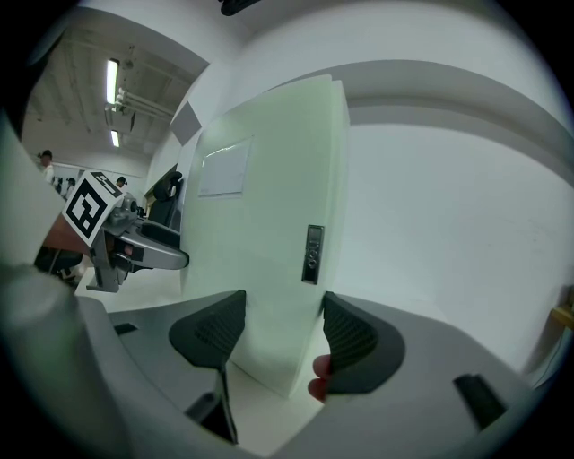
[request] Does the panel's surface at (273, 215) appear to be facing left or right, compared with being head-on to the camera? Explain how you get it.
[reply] Normal (right, down, forward): (-0.50, -0.07, -0.86)
Result: left
